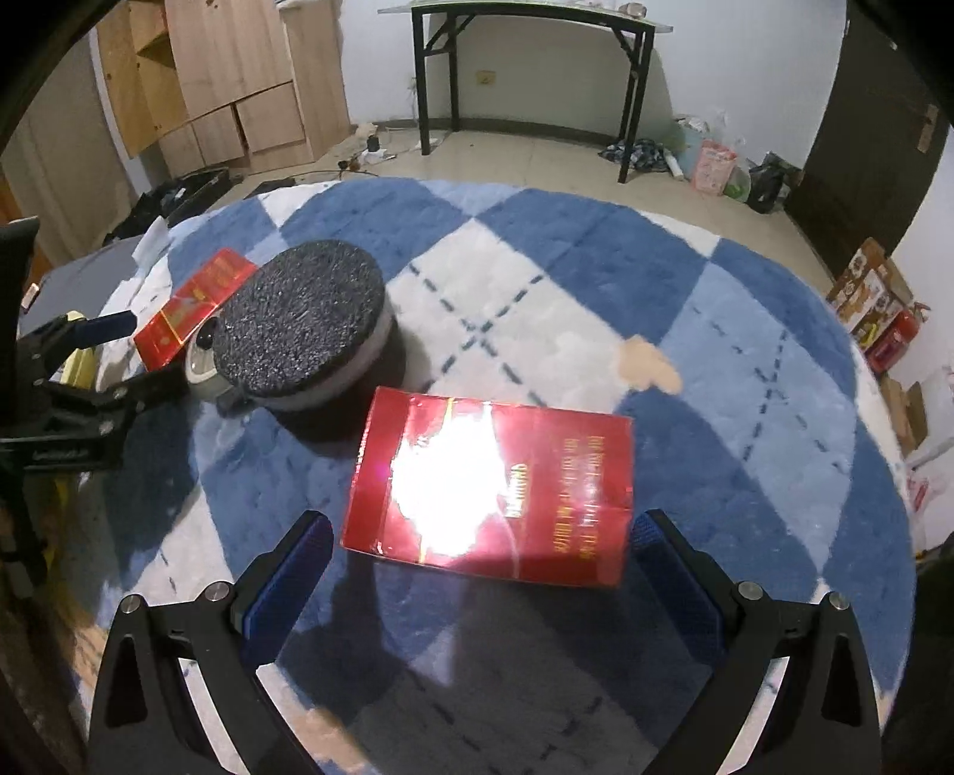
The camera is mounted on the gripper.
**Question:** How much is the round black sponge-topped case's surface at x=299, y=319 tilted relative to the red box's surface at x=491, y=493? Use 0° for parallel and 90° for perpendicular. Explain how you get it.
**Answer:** Normal (right, down, forward): (-0.02, -0.41, -0.91)
Other normal: (-0.07, -0.43, -0.90)
Result: 3 degrees

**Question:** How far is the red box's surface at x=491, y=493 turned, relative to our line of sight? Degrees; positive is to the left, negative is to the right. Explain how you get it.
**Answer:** Normal (right, down, forward): (-0.07, -0.43, -0.90)
Result: 2

